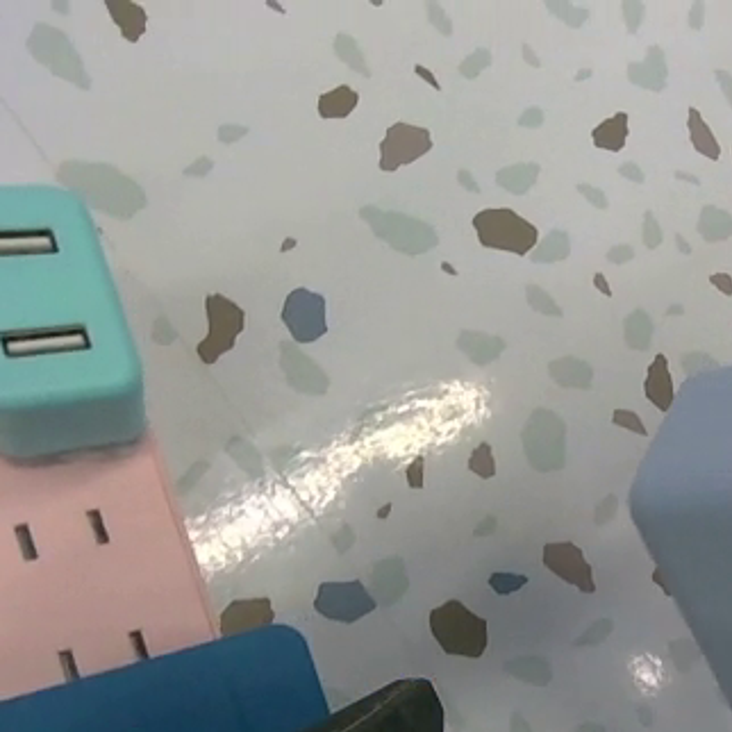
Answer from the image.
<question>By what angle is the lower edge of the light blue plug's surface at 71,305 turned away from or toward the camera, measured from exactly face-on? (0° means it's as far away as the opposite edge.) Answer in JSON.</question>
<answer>{"direction": "toward", "degrees": 22}</answer>
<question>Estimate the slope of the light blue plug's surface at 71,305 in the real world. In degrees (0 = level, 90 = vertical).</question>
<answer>1 degree.</answer>
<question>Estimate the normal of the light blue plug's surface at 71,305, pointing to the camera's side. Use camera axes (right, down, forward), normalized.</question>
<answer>[0.22, -0.33, -0.92]</answer>
